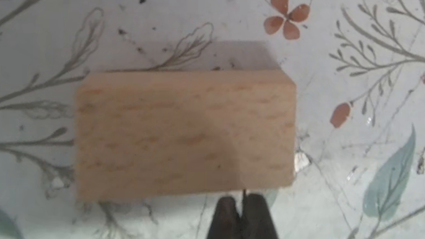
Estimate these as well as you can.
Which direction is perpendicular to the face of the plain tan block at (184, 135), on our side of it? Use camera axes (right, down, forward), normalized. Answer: x=0.09, y=0.35, z=-0.93
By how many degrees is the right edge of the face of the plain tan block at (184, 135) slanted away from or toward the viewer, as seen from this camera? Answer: away by 1°
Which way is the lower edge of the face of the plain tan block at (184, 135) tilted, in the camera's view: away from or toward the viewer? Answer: away
